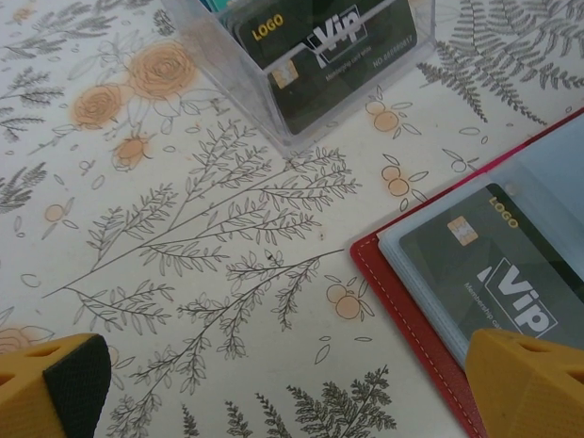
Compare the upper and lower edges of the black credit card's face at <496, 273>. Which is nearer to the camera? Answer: lower
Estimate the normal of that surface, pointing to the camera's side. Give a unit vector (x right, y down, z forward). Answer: [0.00, -0.32, -0.95]
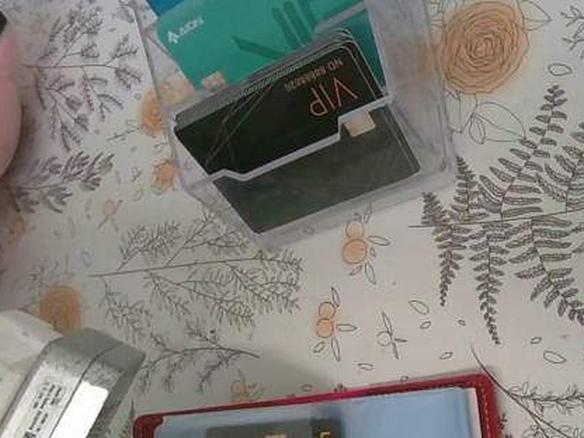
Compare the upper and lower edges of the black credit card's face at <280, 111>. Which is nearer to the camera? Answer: upper
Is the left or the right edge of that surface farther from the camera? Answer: left
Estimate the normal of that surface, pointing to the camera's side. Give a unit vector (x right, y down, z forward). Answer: [-0.33, 0.54, -0.77]
